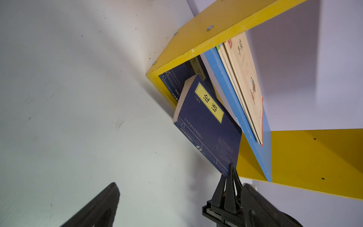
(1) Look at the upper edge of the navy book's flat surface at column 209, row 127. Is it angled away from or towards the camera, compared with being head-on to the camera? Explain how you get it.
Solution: Normal (right, down, forward): [0.65, -0.17, -0.74]
Result: Away
